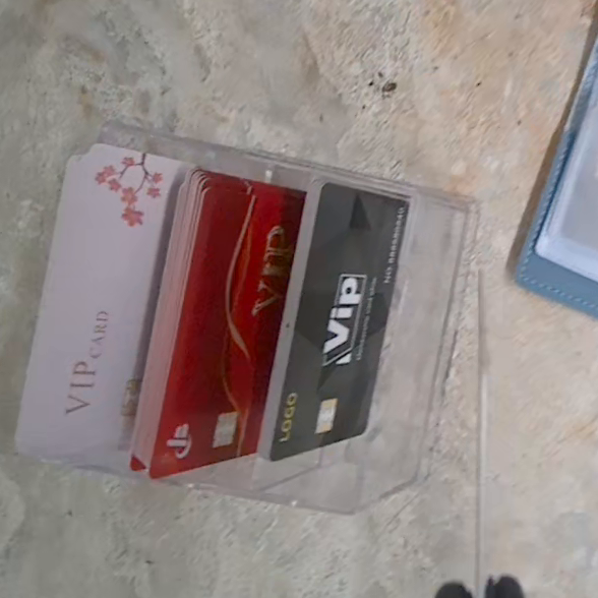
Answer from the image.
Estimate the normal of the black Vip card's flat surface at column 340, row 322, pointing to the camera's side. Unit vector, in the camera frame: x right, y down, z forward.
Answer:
(0.74, 0.25, -0.62)
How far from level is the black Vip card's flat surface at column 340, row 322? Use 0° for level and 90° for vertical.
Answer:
68 degrees
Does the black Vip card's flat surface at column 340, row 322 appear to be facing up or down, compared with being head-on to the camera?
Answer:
down
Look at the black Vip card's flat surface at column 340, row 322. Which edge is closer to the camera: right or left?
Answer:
left
